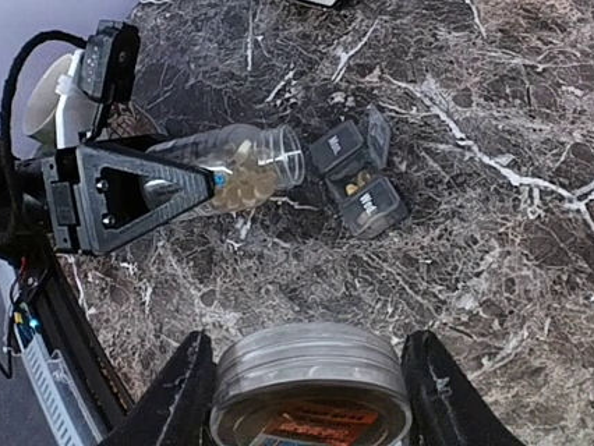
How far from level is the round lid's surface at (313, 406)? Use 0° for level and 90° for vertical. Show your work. Normal (right, down, forward): [0.00, 0.49, -0.87]
Up: [-0.54, -0.31, -0.79]
Result: 57°
